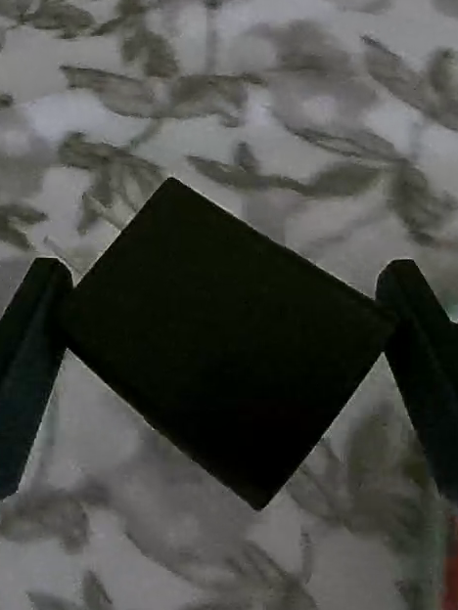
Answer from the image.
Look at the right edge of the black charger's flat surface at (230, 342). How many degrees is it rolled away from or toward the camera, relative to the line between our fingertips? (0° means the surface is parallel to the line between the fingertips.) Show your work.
Normal (right, down, forward): [-0.09, -0.18, -0.98]
Line between the fingertips: [1.00, 0.00, 0.03]
Result: 7 degrees toward the camera.
